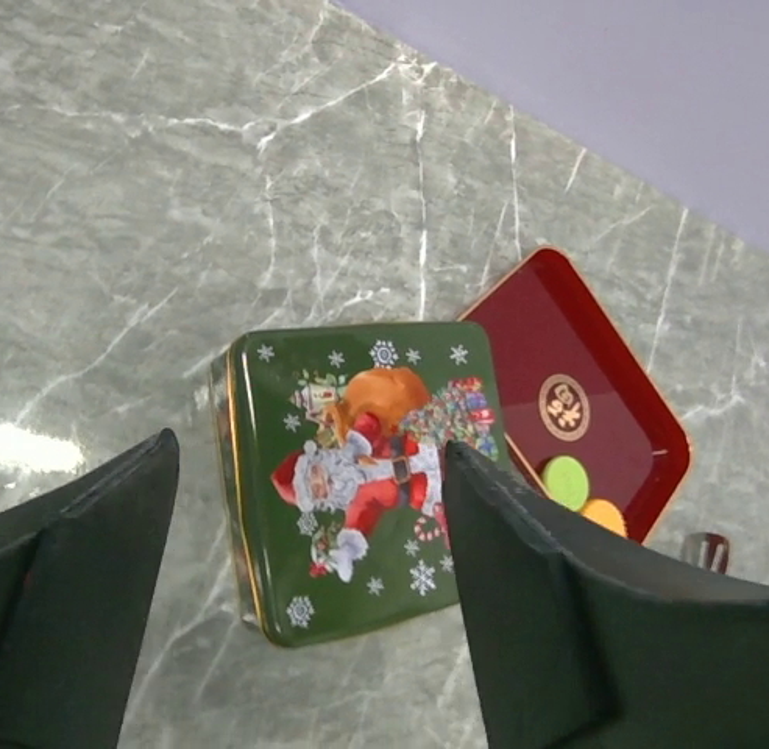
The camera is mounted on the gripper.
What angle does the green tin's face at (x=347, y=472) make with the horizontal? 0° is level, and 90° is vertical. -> 3°
